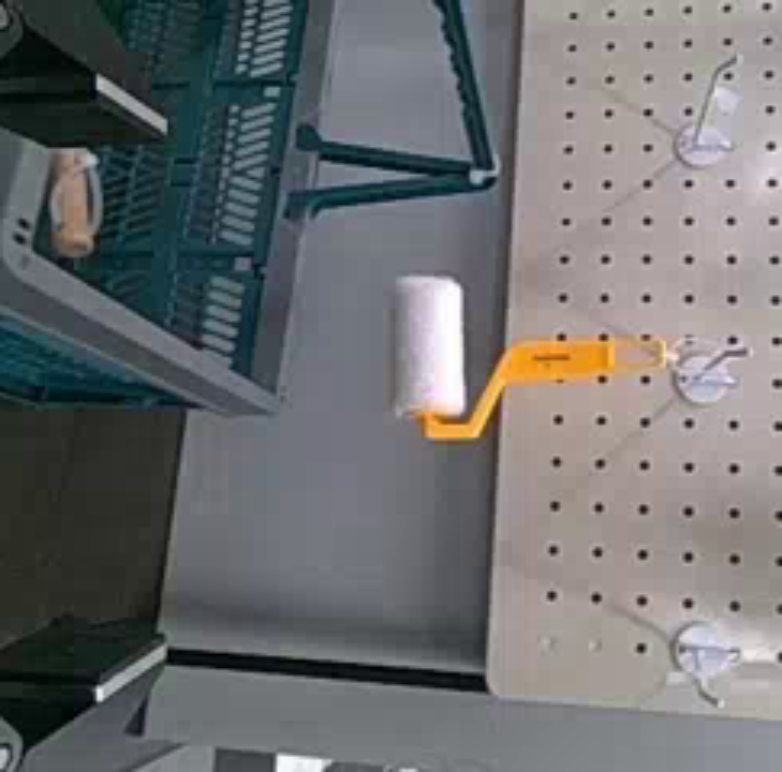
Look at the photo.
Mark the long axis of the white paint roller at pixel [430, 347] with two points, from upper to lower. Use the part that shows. [430, 278] and [431, 417]
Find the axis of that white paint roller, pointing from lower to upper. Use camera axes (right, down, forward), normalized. [0.00, -0.99, 0.12]
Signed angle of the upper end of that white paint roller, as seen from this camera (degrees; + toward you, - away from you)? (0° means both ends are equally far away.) -10
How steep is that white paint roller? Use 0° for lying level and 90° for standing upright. 5 deg.
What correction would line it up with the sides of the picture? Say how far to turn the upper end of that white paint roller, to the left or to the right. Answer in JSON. {"turn": "none", "degrees": 0}
